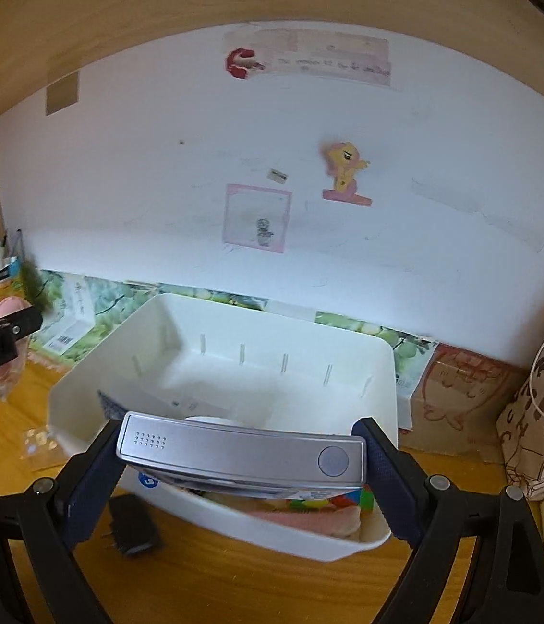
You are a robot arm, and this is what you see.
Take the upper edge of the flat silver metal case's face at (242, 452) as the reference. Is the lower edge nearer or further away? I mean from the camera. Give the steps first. Normal (right, down, forward): (0.10, -0.58, -0.81)
Result: nearer
